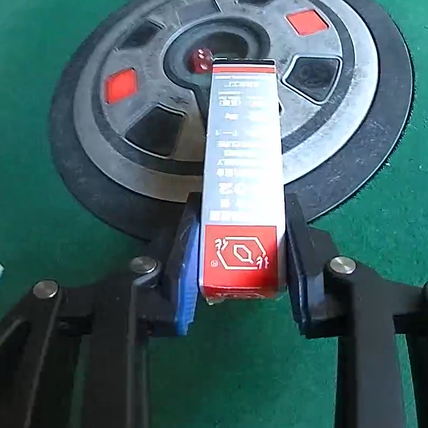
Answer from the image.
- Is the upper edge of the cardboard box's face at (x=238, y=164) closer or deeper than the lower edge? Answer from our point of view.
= Deeper
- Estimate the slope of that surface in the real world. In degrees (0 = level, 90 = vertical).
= 9°
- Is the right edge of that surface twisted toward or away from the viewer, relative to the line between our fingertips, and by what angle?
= 0°
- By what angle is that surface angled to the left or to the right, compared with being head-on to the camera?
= 0°
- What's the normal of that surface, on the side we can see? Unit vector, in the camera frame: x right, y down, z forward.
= (-0.07, -0.32, -0.95)
